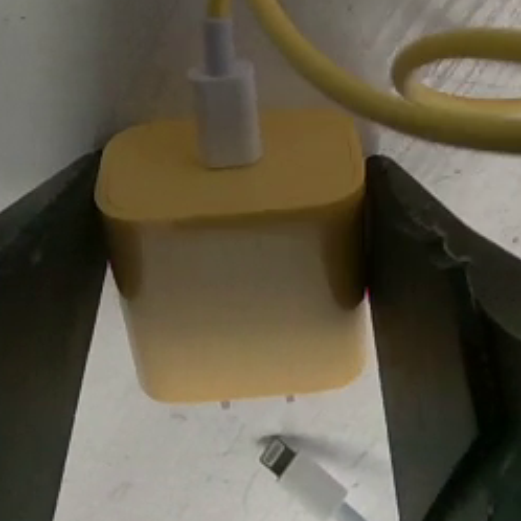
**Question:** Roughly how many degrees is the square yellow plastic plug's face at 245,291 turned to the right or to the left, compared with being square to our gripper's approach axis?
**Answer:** to the right by 2 degrees

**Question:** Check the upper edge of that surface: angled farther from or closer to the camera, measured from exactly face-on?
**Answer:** closer to the camera

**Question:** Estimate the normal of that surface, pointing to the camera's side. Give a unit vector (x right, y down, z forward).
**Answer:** (0.01, 0.66, -0.76)

